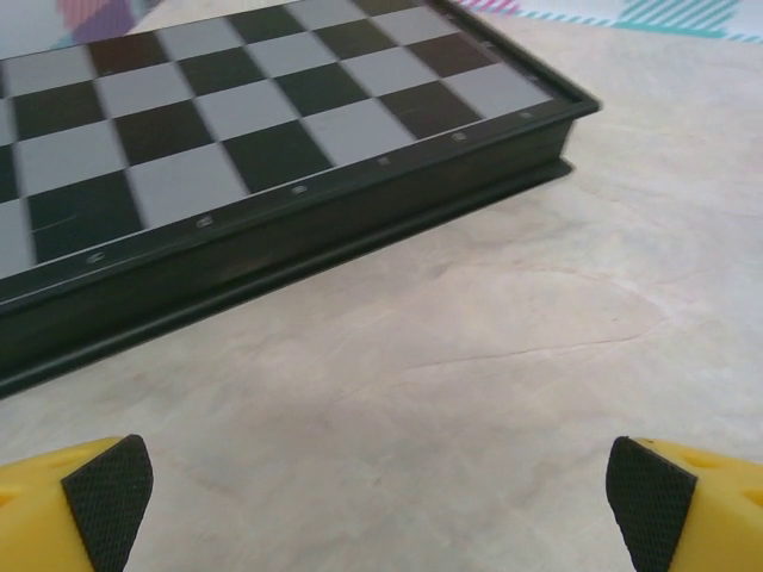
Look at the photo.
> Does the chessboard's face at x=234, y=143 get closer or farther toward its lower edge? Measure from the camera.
Closer.
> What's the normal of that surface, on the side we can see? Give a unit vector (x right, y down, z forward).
[0.04, -0.60, -0.80]
